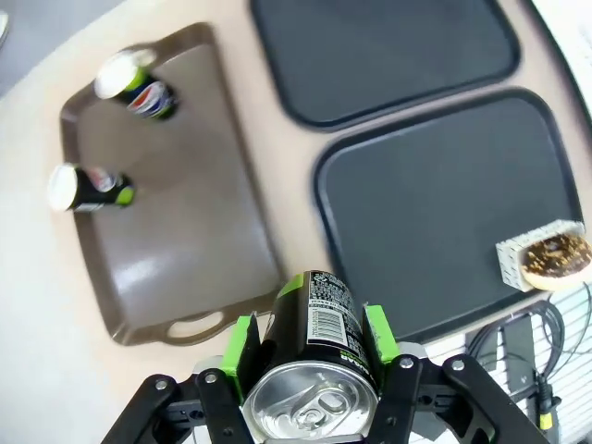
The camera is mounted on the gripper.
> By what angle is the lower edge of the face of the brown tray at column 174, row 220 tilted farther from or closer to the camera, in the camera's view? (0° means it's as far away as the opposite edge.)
Farther from the camera by 2°
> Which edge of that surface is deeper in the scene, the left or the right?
The left edge
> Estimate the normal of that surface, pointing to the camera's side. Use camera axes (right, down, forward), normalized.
x=-0.15, y=0.04, z=-0.99
